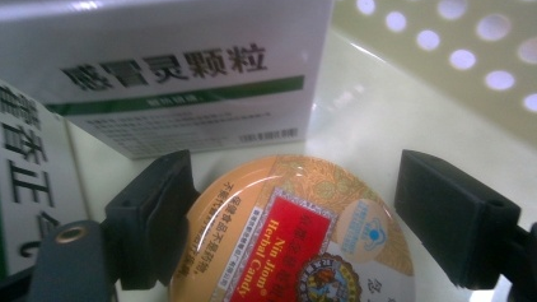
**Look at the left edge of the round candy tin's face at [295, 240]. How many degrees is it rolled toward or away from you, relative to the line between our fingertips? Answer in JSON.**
{"direction": "away", "degrees": 1}

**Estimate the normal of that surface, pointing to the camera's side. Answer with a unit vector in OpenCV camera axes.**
[-0.02, -0.30, -0.95]

